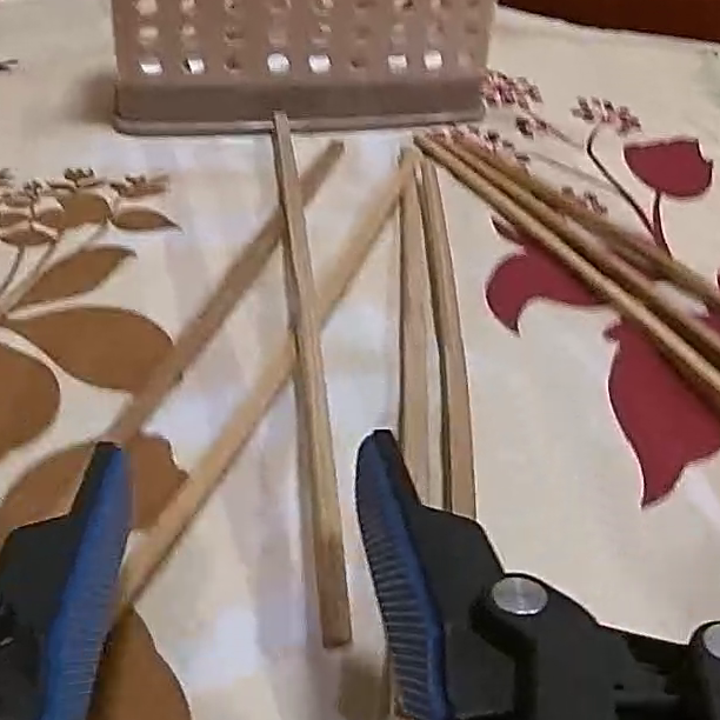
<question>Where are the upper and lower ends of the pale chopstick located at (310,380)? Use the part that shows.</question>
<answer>(279,113) and (335,647)</answer>
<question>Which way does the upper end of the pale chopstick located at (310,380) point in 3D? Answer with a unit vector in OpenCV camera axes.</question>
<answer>(-0.13, -0.74, 0.66)</answer>
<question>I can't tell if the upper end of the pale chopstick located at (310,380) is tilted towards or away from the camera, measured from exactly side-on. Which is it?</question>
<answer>away</answer>
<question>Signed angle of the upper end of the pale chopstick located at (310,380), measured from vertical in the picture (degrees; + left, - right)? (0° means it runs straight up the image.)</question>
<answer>6</answer>
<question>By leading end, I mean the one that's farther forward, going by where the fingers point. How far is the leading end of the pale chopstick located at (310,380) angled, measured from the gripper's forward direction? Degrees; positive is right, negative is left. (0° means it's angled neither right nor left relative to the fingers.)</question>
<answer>0</answer>
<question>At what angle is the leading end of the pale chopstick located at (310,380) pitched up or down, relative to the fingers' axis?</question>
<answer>up by 26 deg</answer>
